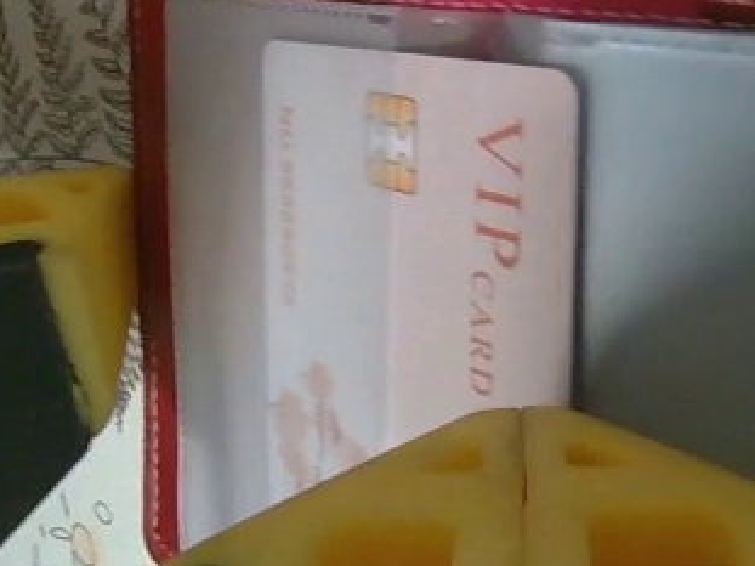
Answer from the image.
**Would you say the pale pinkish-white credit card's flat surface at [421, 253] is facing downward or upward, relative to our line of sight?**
Downward

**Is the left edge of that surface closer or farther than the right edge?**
Farther

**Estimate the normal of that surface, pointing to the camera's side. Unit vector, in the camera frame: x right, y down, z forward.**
[-0.70, 0.23, -0.67]

